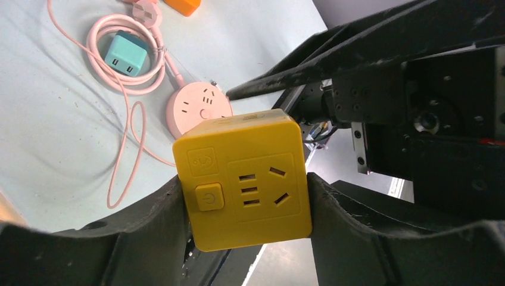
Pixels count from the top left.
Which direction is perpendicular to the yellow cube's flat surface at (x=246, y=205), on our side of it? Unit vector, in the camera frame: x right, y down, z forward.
[0.03, 0.18, -0.98]

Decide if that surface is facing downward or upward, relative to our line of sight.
downward

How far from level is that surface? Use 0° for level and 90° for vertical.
40°

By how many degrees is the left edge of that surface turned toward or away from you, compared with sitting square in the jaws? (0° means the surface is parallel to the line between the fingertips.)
toward me by 2°

